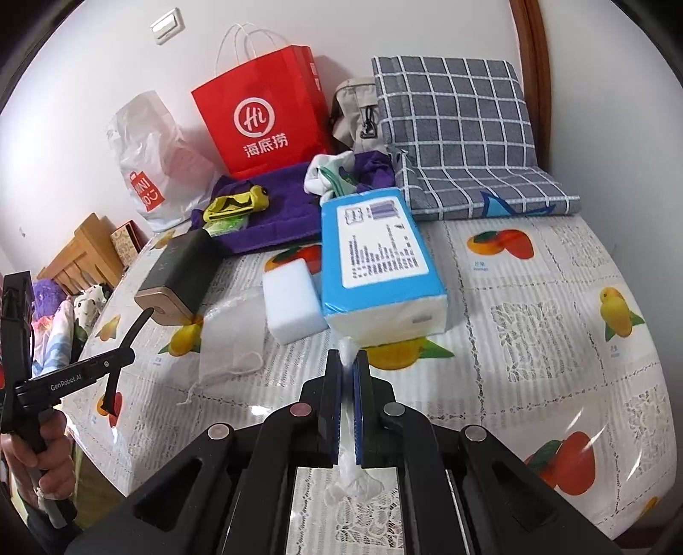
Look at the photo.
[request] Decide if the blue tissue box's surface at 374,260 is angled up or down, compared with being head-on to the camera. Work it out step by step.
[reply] Normal (right, down, forward): [-0.23, -0.66, -0.71]
Result: Up
